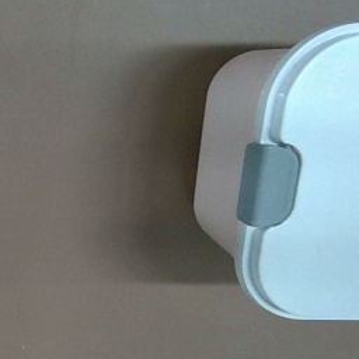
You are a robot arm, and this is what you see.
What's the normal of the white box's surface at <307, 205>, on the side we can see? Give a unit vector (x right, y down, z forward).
x=0.42, y=0.24, z=-0.87

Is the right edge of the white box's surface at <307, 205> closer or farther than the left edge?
farther

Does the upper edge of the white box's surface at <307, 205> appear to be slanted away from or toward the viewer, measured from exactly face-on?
toward

